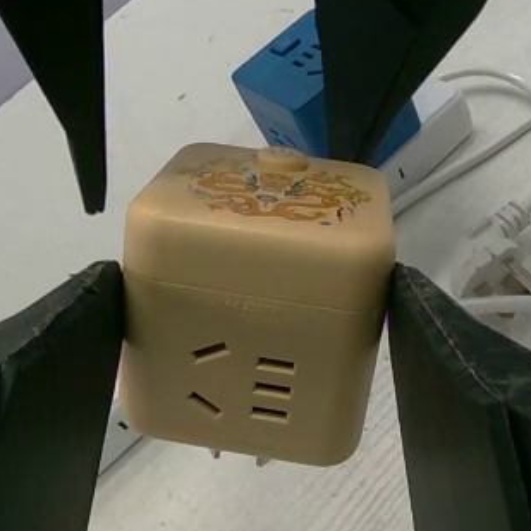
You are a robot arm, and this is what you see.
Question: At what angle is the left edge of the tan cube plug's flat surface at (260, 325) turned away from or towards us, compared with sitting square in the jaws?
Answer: 6° away

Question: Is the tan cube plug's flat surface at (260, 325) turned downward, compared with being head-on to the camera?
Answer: yep

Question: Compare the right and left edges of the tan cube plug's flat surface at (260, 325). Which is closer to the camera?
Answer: right

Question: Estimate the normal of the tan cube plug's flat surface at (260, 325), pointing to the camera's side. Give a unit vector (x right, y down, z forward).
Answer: x=-0.14, y=0.41, z=-0.90

